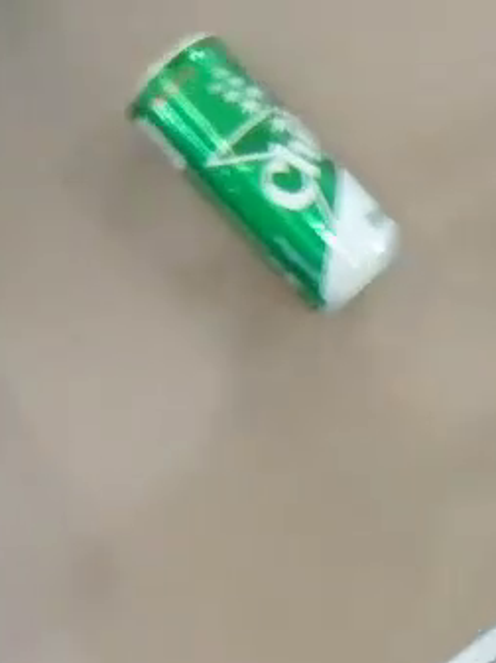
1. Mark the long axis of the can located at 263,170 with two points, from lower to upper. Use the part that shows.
366,285 and 162,56
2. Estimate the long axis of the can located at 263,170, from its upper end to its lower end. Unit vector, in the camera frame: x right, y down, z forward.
(0.70, 0.72, -0.01)
